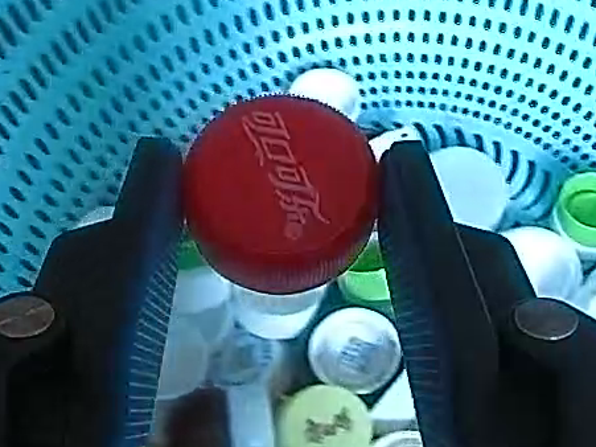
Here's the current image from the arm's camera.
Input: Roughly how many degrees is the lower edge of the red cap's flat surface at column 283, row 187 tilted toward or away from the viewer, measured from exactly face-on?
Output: toward by 23°
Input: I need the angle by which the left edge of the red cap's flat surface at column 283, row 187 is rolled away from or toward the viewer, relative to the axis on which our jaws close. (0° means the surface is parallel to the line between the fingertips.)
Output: away by 3°
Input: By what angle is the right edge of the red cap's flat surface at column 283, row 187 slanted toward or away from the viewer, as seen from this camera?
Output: toward by 3°
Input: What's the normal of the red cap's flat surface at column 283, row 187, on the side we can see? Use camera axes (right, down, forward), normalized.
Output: x=-0.03, y=-0.35, z=-0.94
